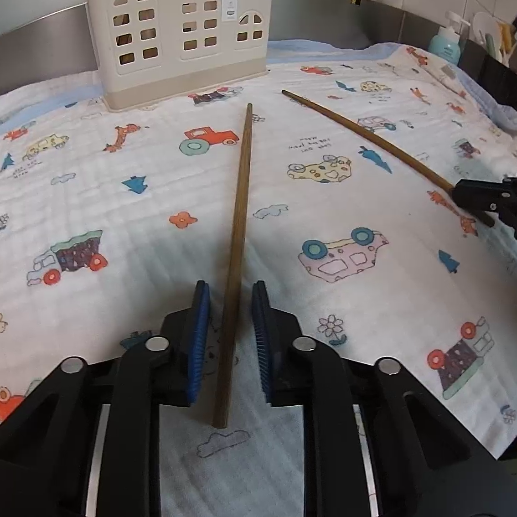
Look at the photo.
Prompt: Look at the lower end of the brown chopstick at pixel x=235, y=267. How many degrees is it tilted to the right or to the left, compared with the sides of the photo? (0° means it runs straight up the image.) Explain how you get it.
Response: Ends: lower x=219, y=428; upper x=249, y=103
Result: left by 5°

